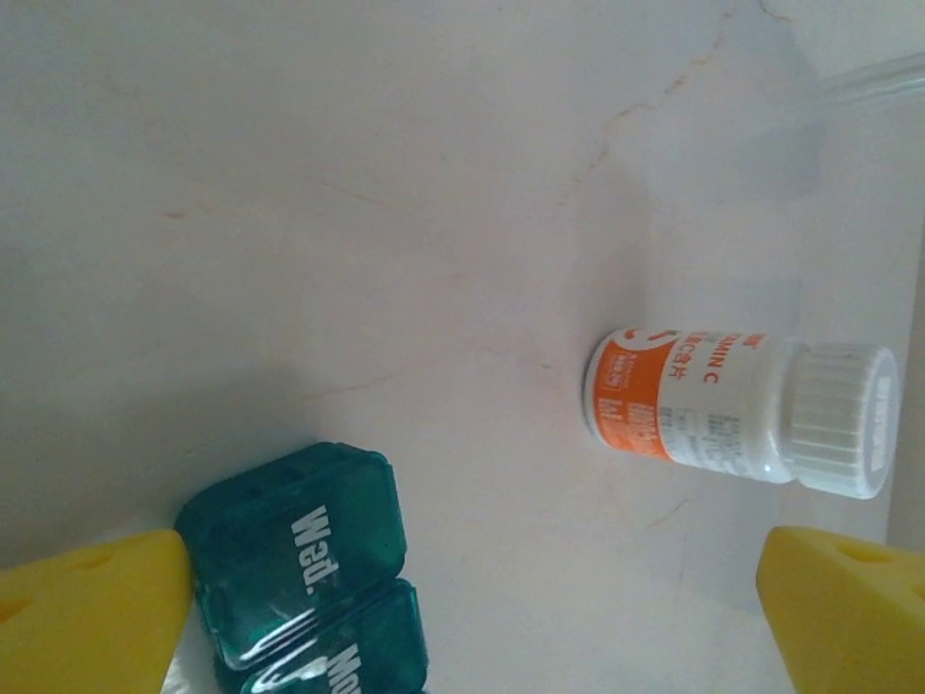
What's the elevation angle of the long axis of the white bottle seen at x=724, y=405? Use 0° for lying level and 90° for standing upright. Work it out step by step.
Ends: left x=584, y=382; right x=896, y=434
Axis, right to left (right, down, forward): x=-0.69, y=-0.10, z=0.71
Up: x=0.67, y=0.07, z=-0.74
Result: 87 degrees
